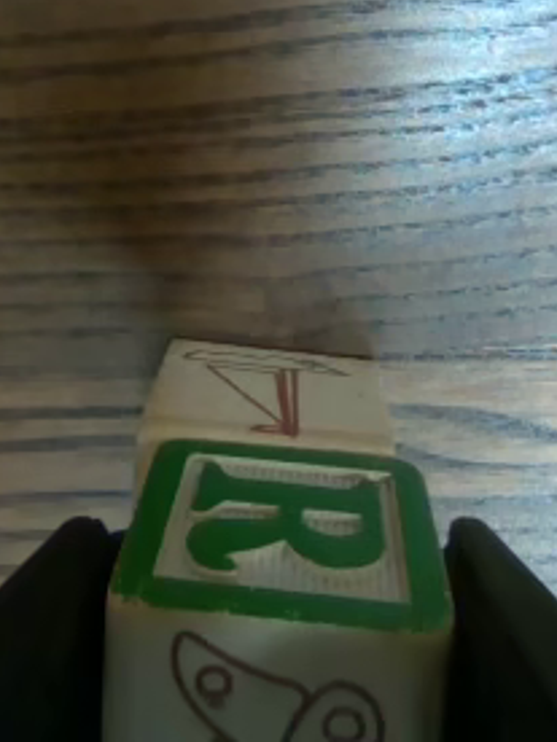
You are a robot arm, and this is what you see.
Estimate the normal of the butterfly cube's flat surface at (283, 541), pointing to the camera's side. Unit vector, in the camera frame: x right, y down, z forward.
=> (0.10, -0.89, -0.45)
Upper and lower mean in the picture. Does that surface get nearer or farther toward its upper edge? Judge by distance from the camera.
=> Farther.
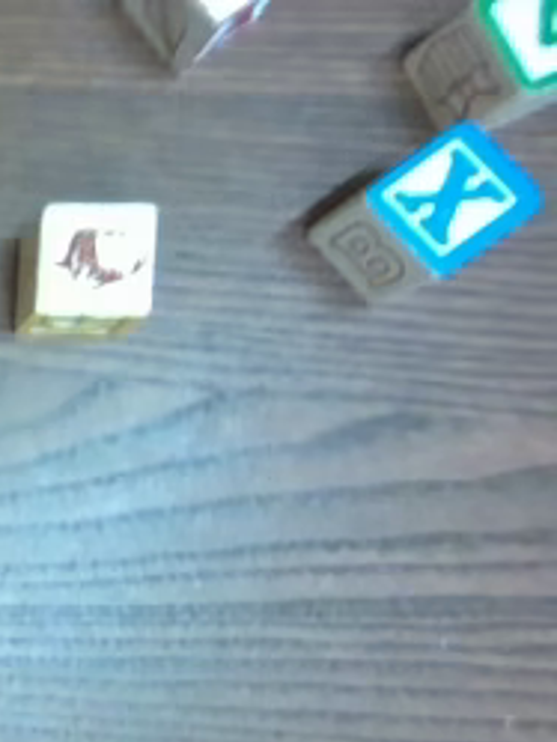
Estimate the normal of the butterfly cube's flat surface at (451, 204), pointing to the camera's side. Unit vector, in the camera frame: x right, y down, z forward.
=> (0.39, -0.11, -0.91)
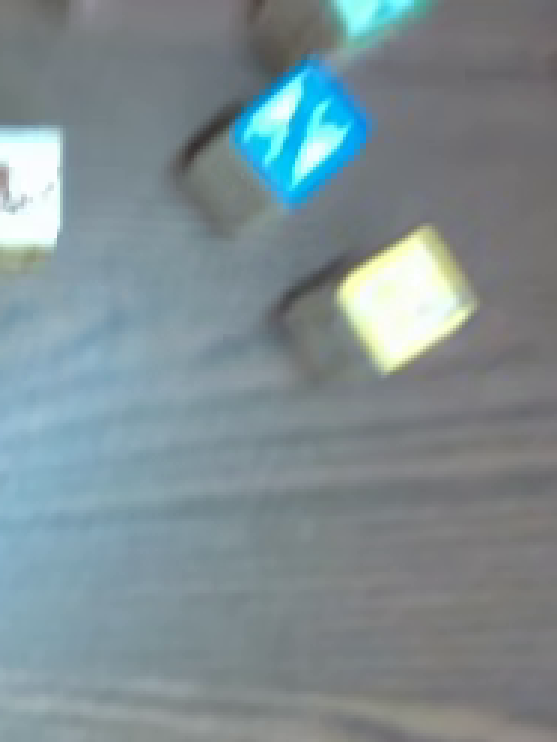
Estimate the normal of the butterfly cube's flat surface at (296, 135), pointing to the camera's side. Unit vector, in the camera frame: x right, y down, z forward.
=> (0.43, -0.08, -0.90)
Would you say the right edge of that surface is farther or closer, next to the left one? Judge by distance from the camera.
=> Farther.
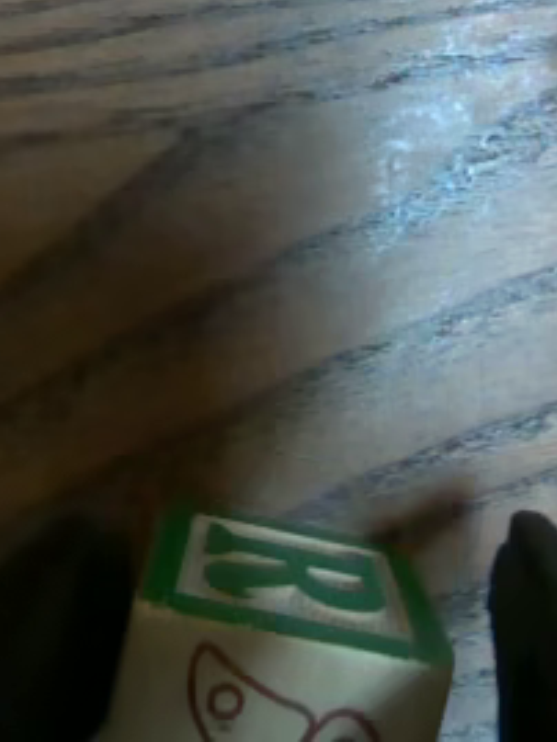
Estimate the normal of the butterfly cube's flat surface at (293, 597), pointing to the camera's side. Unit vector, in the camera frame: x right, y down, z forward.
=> (0.21, -0.96, -0.15)
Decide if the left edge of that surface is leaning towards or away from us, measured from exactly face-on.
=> Towards.
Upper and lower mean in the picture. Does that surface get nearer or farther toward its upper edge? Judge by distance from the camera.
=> Farther.
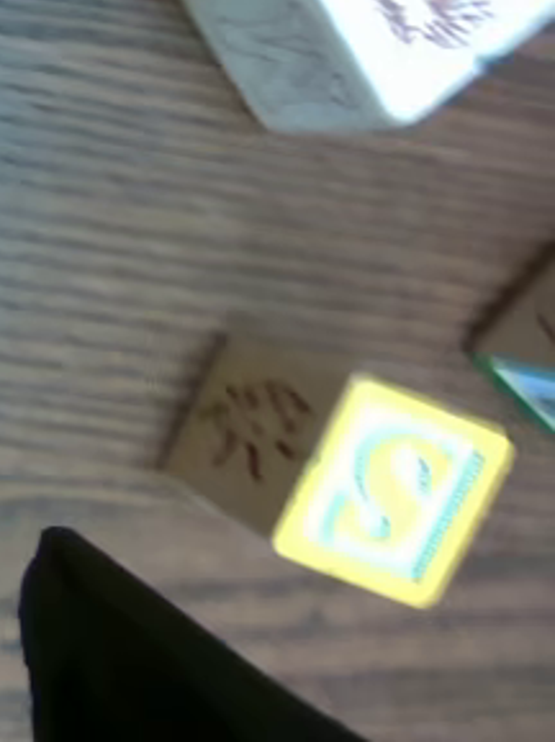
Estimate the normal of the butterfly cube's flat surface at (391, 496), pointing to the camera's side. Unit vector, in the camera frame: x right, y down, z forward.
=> (0.60, 0.24, -0.77)
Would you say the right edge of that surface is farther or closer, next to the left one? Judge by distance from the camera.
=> Farther.
